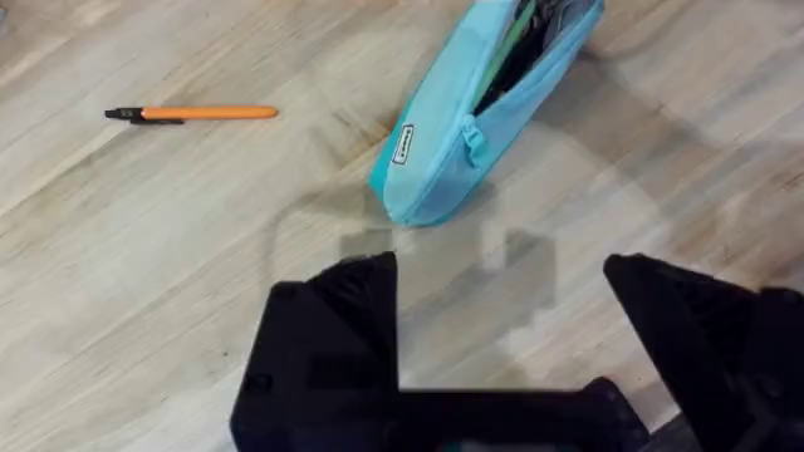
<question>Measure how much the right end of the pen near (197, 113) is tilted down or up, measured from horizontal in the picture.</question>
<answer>2 deg up</answer>
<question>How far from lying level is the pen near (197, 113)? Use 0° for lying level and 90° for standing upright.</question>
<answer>0 deg</answer>
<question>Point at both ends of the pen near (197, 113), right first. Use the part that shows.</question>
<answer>(277, 111) and (106, 116)</answer>
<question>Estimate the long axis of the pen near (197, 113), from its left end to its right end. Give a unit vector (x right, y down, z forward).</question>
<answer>[1.00, -0.04, 0.04]</answer>
